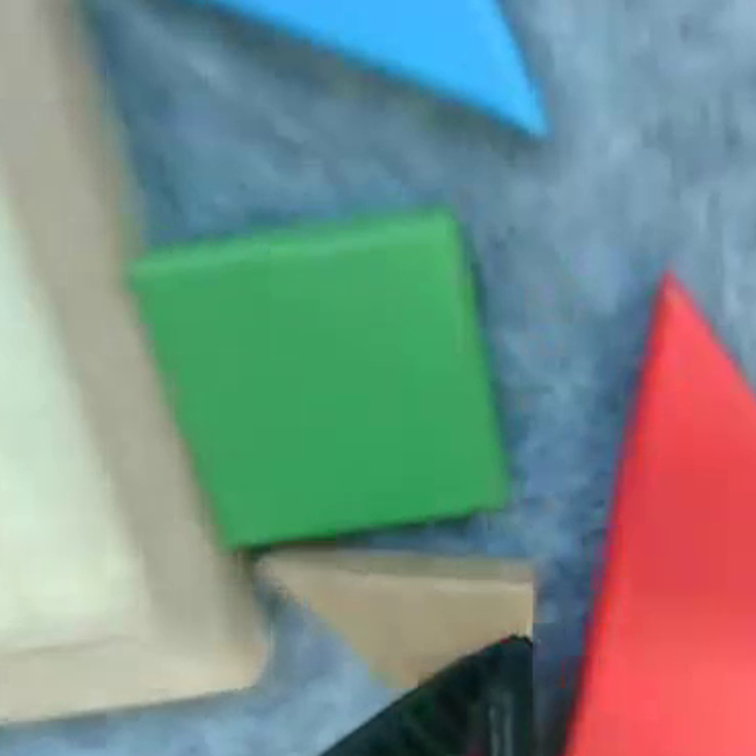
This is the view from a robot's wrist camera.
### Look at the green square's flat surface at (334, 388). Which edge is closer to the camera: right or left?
Right

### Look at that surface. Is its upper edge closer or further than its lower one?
Closer

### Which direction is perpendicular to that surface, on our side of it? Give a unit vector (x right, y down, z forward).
(-0.24, 0.29, -0.92)

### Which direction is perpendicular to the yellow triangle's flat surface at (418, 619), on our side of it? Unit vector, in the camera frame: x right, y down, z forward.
(-0.17, 0.46, -0.87)

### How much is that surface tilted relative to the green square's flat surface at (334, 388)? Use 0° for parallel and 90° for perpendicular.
11 degrees

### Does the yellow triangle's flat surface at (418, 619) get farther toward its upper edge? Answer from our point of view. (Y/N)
N

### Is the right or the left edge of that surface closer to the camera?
Right

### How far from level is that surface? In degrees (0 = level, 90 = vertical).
10 degrees

